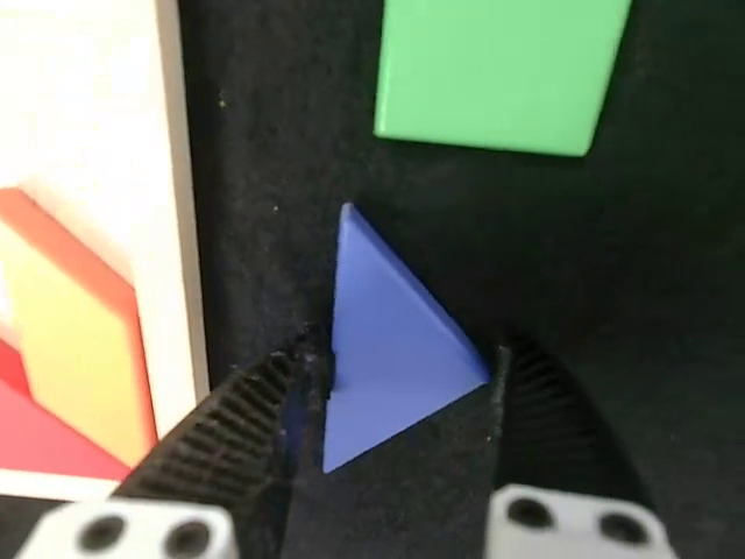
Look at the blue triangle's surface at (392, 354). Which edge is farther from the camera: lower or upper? lower
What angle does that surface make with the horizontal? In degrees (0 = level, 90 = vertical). 2 degrees
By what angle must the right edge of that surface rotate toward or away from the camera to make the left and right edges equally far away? turn it 4 degrees away from the camera
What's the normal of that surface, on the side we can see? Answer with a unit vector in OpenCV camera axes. x=-0.09, y=0.51, z=-0.86
